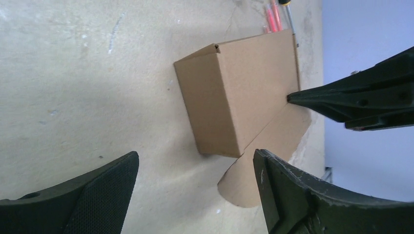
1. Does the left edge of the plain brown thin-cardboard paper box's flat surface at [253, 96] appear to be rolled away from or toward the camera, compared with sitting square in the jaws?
toward
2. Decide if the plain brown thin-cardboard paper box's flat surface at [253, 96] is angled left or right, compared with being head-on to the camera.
right
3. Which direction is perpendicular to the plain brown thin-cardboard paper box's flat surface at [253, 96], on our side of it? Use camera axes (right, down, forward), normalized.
(0.76, -0.04, -0.65)
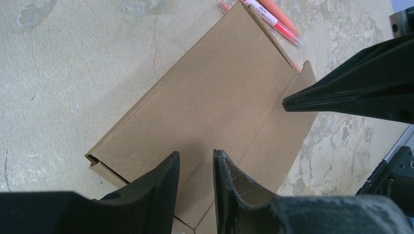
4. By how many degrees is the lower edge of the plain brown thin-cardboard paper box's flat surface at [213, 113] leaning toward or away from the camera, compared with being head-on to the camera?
toward by 5 degrees
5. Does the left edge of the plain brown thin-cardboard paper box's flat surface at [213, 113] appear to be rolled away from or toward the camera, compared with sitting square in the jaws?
toward
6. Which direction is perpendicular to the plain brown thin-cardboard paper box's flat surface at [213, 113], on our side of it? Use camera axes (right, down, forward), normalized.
(0.42, -0.07, -0.90)
